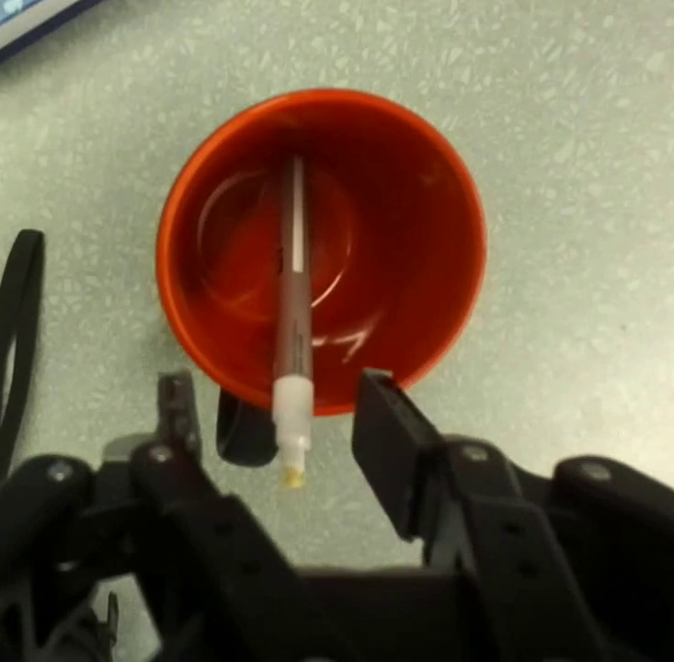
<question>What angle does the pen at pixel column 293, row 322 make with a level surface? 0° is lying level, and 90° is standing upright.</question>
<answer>46 degrees</answer>
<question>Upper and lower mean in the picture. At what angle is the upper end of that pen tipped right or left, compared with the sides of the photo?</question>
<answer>1 degree right</answer>
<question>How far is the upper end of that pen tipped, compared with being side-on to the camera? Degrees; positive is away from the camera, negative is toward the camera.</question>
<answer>39</answer>
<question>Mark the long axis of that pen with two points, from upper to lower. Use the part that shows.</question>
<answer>column 295, row 156 and column 291, row 486</answer>
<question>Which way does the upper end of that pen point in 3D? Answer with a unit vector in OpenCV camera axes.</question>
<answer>x=-0.03, y=-0.81, z=0.58</answer>
